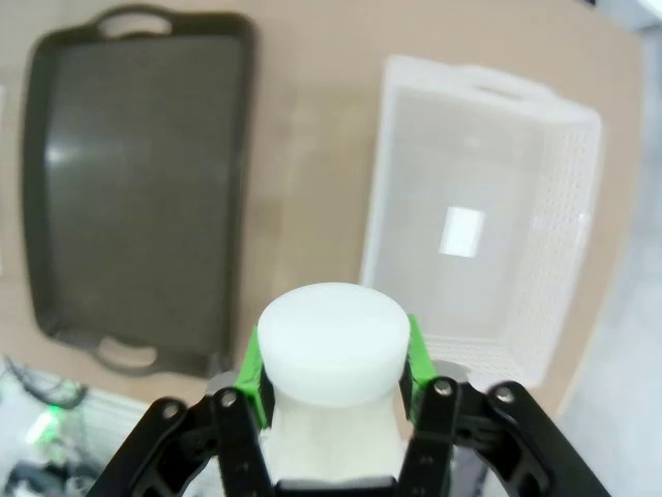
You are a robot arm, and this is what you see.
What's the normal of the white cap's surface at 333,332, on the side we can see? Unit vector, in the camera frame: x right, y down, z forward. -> x=0.01, y=-0.85, z=-0.52
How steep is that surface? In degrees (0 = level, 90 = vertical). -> 75°
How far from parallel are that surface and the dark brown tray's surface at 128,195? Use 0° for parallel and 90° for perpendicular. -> 74°
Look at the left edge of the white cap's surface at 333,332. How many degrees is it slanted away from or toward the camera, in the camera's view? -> Toward by 1°
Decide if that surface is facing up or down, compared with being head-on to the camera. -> Up
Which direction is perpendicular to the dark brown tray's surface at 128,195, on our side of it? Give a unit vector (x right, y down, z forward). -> x=0.02, y=0.27, z=-0.96
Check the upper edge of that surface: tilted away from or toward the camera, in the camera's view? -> Toward
